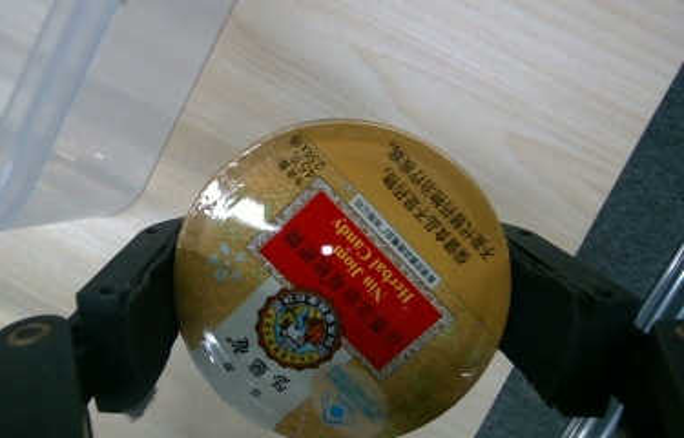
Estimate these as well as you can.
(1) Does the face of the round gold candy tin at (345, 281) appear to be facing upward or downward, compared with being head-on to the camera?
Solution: down
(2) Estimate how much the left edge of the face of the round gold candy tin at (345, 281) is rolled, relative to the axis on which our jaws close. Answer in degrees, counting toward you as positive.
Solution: -2
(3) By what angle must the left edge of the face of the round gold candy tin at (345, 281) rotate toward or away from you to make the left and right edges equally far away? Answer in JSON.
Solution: {"turn": "away", "degrees": 5}
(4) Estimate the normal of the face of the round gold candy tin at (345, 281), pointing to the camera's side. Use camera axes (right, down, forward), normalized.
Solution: [0.08, 0.10, -0.99]
